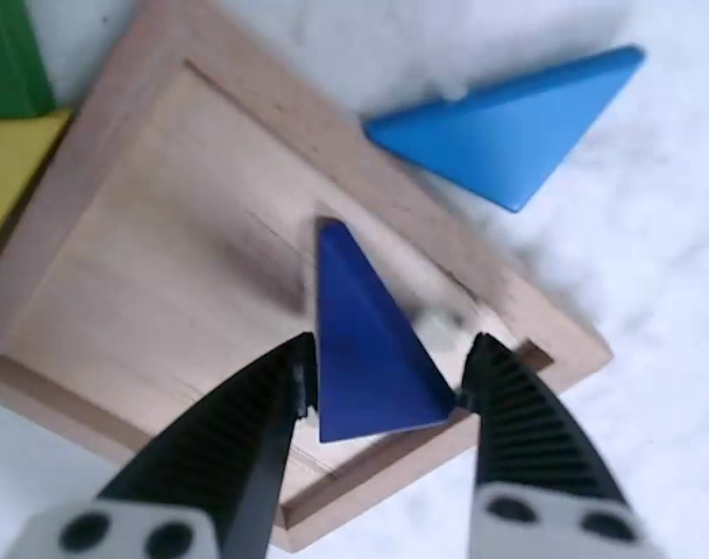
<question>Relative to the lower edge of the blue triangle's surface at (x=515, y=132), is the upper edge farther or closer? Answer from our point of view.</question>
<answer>closer</answer>
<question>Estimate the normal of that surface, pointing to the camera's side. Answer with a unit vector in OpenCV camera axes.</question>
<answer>(-0.04, 0.56, -0.83)</answer>
